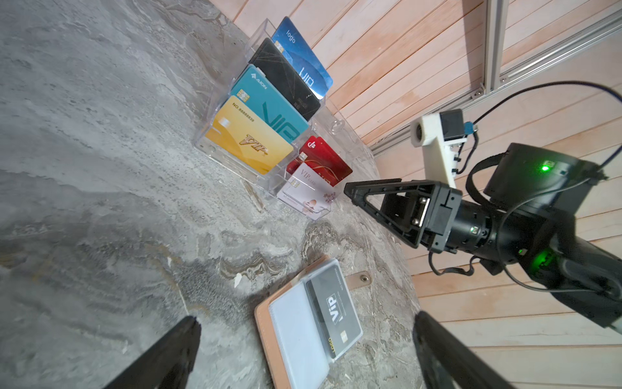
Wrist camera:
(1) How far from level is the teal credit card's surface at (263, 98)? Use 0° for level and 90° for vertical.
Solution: 71°
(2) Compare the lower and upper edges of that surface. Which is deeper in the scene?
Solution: Lower
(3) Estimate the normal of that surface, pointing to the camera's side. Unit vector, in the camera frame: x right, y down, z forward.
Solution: [0.28, 0.67, -0.69]
